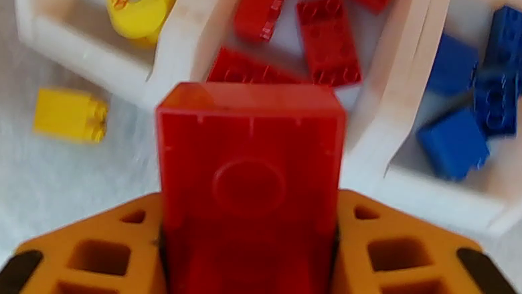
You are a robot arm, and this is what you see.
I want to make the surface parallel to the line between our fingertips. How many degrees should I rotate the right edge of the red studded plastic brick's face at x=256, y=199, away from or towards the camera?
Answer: 0°
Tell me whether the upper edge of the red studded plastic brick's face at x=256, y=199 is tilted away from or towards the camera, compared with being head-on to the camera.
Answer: Towards
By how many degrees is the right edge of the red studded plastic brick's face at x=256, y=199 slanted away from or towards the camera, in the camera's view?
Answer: 2° away
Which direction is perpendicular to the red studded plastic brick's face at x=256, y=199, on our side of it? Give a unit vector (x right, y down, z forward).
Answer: x=0.04, y=0.40, z=-0.92
